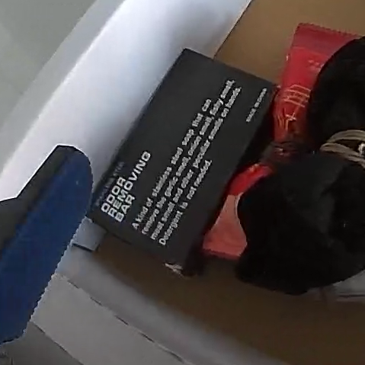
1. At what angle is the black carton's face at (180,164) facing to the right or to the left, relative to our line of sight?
Left by 18°.
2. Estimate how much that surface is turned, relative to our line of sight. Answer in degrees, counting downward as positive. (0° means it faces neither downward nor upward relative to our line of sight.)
-21
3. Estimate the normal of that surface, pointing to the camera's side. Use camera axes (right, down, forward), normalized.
x=-0.29, y=-0.30, z=-0.91
